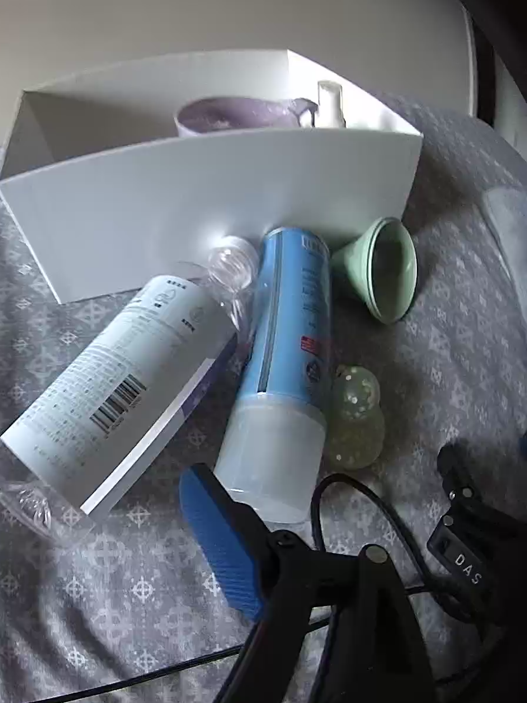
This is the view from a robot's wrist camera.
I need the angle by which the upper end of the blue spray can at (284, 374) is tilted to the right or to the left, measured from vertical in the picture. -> to the right by 7 degrees
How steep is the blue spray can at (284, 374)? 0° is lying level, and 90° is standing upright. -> 1 degree
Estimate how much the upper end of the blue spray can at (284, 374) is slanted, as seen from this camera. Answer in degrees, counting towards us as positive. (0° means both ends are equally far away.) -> -37
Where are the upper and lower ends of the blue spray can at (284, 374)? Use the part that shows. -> (290, 228) and (254, 518)
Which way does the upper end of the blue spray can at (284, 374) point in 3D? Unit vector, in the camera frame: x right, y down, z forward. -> x=0.13, y=-0.82, z=0.56
